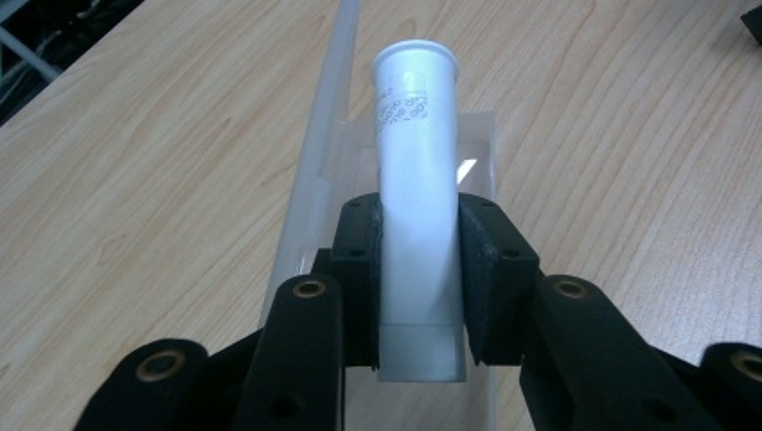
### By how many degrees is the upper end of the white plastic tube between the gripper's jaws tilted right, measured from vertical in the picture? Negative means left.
-1

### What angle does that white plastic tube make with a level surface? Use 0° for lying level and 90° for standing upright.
9°

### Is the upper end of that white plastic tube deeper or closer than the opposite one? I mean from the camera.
Deeper

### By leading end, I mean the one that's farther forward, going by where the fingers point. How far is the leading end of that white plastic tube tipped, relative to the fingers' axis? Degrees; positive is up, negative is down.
55

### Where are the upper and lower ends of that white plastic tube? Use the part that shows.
<415, 39> and <423, 381>

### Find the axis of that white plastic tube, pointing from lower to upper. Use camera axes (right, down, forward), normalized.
[0.01, -0.96, 0.29]

